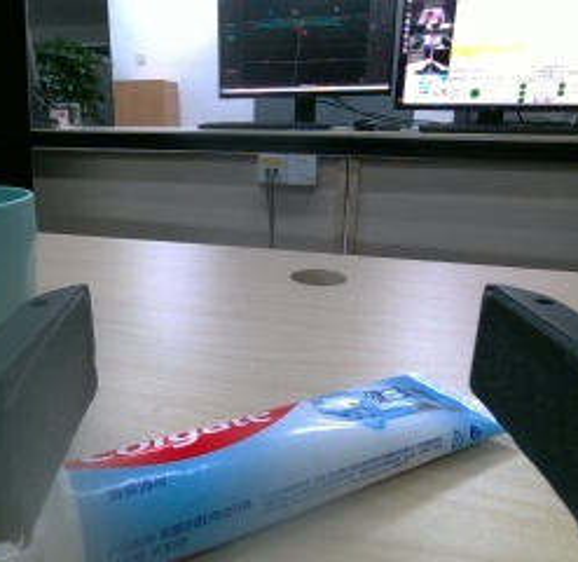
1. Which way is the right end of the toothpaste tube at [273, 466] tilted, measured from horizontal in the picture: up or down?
up
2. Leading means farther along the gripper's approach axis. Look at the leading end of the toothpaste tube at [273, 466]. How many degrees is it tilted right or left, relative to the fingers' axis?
right by 59°
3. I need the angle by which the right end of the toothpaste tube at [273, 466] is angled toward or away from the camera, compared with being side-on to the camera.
away from the camera by 37°
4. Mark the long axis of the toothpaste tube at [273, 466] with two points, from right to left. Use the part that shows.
[487, 396] and [49, 537]
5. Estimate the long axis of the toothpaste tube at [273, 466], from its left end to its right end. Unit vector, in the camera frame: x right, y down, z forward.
[0.80, -0.07, 0.60]
